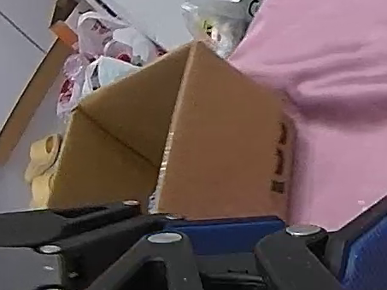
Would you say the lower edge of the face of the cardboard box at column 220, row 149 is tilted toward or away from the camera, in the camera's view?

Toward.

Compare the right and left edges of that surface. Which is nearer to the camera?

Left.

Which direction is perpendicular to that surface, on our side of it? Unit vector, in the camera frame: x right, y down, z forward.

x=0.58, y=-0.29, z=-0.76

